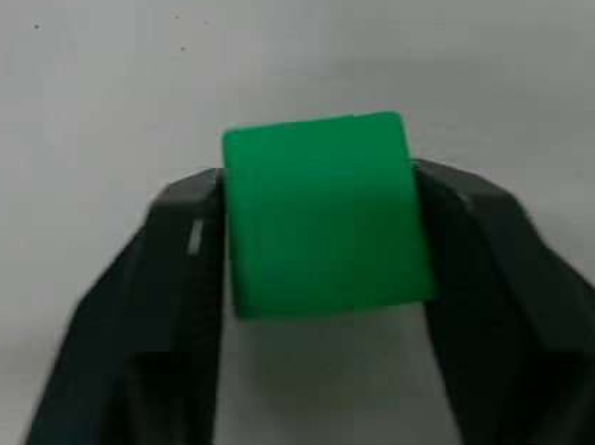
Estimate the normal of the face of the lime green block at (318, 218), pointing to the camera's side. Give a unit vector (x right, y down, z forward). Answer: x=0.02, y=-0.17, z=-0.98
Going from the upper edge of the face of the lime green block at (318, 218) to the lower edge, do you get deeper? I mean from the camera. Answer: no
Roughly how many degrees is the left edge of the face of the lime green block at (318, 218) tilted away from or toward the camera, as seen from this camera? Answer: toward by 3°
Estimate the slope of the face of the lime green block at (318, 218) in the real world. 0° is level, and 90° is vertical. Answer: 0°
